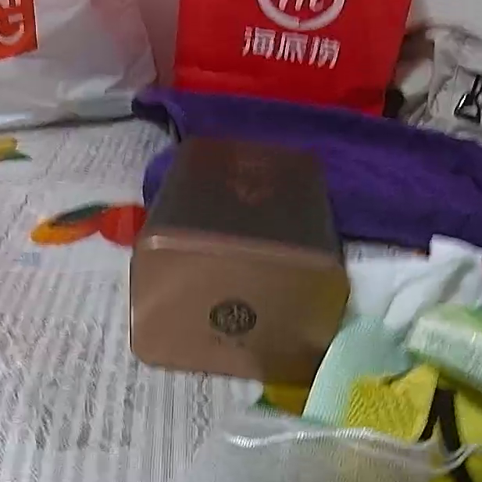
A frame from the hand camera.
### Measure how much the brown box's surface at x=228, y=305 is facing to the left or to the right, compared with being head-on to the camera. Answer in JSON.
{"direction": "left", "degrees": 3}

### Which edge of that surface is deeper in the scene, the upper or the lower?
The lower edge.

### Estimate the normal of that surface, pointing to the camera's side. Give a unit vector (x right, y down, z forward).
x=-0.03, y=0.47, z=-0.88

